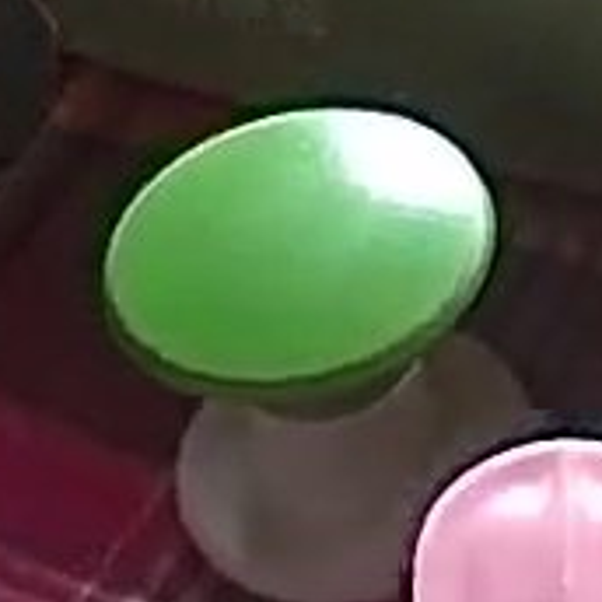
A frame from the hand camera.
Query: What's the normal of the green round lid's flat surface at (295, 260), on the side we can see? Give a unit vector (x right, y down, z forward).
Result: x=-0.21, y=-0.69, z=-0.69
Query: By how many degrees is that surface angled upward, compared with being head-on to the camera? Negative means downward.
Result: 46
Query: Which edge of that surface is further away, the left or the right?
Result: Left
